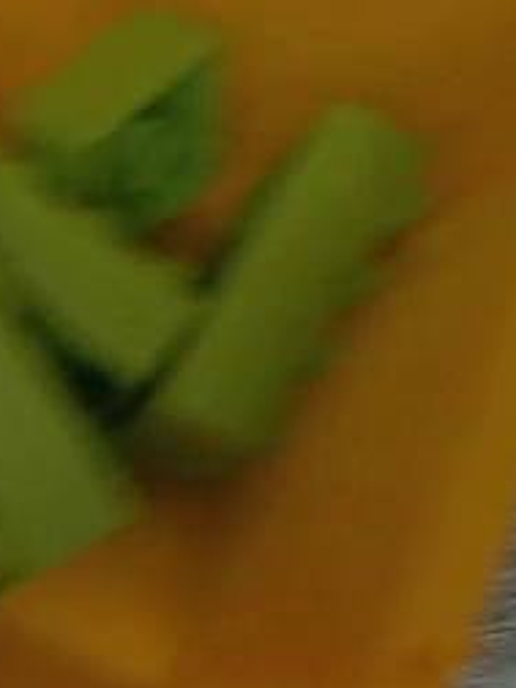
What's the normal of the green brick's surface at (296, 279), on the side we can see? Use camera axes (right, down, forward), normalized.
[0.46, -0.25, -0.85]
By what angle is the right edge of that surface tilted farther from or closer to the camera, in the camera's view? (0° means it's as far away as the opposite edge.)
30 degrees farther from the camera
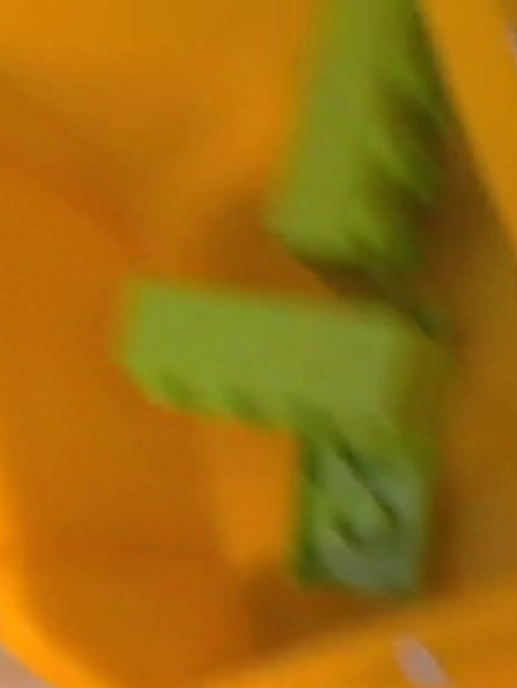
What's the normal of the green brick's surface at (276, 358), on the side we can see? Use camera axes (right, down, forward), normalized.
[-0.48, -0.21, -0.85]
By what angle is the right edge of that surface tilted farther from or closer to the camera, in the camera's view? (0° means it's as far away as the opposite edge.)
28 degrees closer to the camera
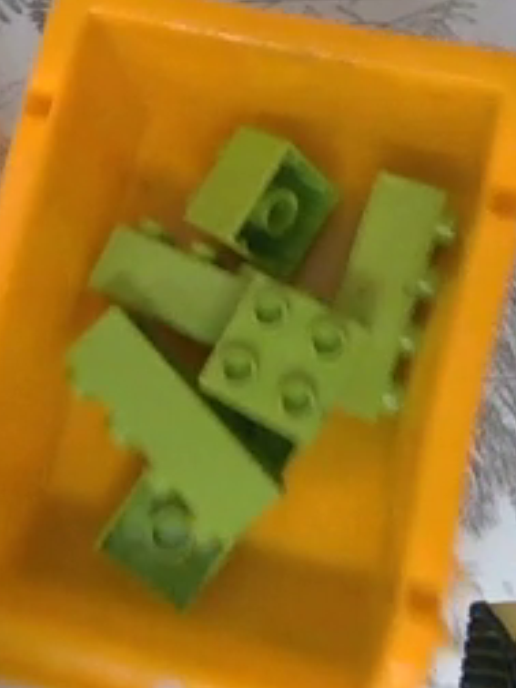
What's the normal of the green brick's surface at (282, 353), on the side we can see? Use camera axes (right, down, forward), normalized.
[-0.09, -0.10, -0.99]
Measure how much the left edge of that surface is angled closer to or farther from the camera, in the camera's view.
4 degrees farther from the camera
